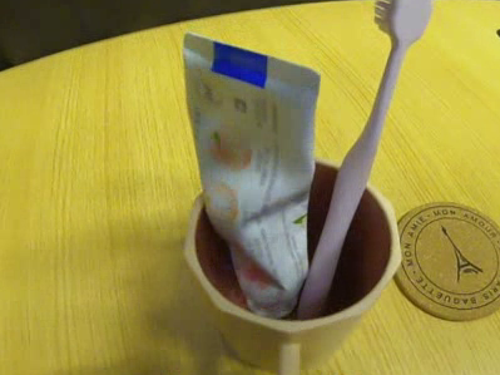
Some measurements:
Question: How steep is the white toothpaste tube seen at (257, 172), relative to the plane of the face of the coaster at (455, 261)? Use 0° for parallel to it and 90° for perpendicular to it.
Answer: 73°

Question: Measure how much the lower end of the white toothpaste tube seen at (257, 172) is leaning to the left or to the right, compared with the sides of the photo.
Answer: to the right by 7°

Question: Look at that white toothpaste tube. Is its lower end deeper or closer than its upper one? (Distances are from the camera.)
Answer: deeper

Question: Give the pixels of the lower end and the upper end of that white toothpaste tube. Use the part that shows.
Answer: (274, 317) and (239, 28)

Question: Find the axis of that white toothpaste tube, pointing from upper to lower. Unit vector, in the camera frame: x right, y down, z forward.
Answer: x=0.10, y=0.80, z=0.59

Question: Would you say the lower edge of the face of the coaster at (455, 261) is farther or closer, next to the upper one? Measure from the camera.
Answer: closer

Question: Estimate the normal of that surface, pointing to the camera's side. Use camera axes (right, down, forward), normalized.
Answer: x=-0.03, y=-0.60, z=-0.80

